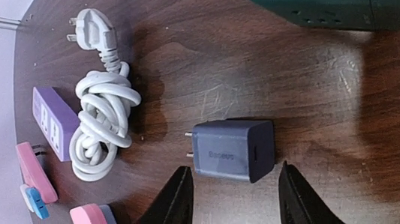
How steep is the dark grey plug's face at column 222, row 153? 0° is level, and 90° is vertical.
0°
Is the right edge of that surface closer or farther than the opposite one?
Closer
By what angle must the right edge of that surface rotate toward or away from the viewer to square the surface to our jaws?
Turn it 33° away from the viewer
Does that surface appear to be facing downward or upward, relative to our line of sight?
Downward
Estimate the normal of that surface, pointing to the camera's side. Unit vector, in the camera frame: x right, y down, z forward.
x=-0.65, y=0.10, z=-0.75
